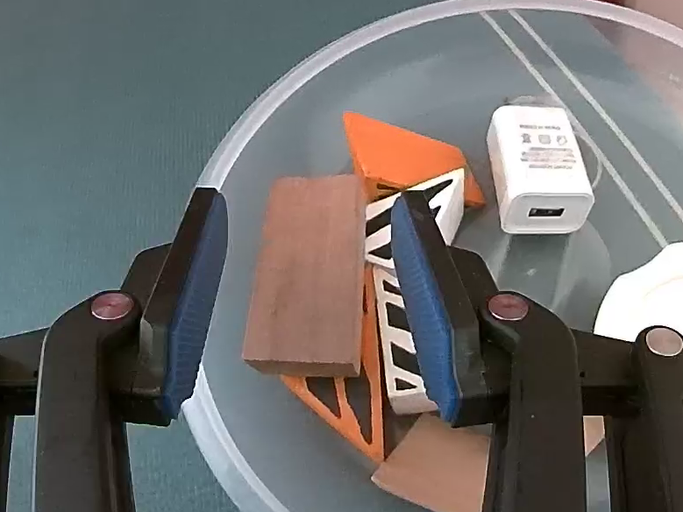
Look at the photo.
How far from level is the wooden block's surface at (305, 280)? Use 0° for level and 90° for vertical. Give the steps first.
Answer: Normal (right, down, forward): x=-0.15, y=-0.48, z=-0.87
Up: x=-0.13, y=-0.47, z=-0.87
Result: 1°
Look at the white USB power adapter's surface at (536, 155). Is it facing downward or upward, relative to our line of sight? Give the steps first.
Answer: Normal (right, down, forward): x=0.01, y=-0.54, z=-0.84
Result: up
